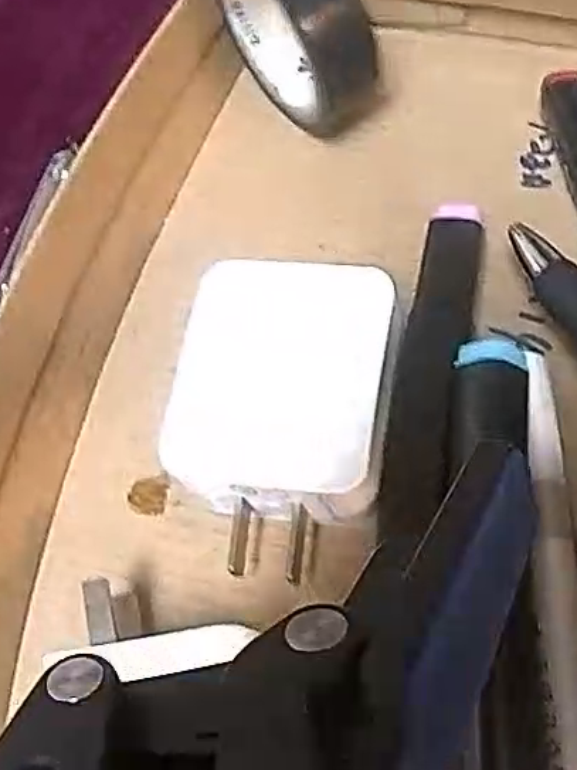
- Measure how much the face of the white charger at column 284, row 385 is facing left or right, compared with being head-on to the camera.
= Left by 18 degrees
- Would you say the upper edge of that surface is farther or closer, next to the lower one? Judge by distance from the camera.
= Farther
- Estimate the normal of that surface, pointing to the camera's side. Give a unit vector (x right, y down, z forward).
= [-0.28, -0.41, -0.87]
